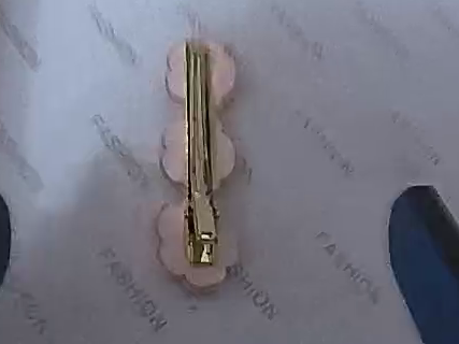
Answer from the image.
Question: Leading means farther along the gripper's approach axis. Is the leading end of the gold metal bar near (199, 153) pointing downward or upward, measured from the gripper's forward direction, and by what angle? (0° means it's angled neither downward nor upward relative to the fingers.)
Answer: 40° up

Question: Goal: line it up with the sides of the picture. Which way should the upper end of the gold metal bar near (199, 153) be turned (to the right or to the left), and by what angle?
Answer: turn it 1° right

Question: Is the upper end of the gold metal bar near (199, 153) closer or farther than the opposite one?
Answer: farther

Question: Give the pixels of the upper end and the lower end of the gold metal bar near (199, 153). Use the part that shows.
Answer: (198, 41) and (200, 266)

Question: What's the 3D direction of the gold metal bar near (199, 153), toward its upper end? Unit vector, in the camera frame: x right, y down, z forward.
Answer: [-0.03, -0.92, 0.38]

